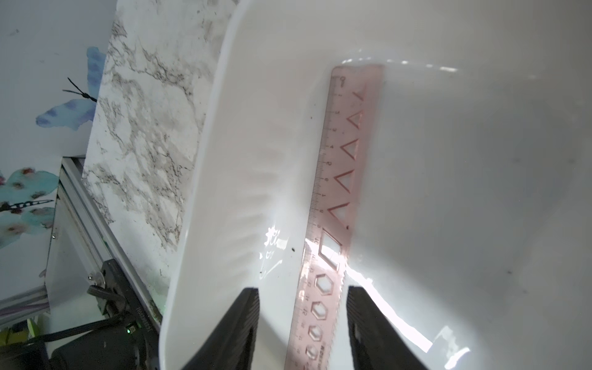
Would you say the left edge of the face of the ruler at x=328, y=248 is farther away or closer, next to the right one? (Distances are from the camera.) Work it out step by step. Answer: Normal (right, down, forward): x=-0.47, y=0.06, z=-0.88
Result: Farther away.
